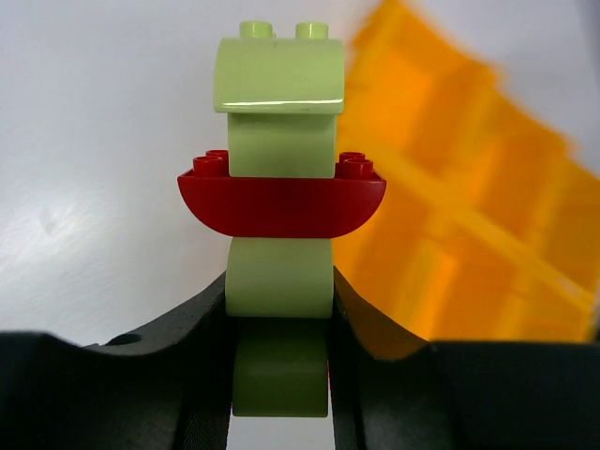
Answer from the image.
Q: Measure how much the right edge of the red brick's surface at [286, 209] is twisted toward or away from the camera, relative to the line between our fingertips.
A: 0 deg
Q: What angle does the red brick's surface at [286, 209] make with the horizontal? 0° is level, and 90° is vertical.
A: 33 deg
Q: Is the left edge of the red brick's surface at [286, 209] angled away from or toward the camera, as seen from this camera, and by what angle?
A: 2 deg away
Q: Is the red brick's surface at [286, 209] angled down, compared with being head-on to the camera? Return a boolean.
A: true
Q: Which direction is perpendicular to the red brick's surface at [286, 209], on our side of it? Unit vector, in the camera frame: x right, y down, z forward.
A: (0.00, 0.38, -0.93)
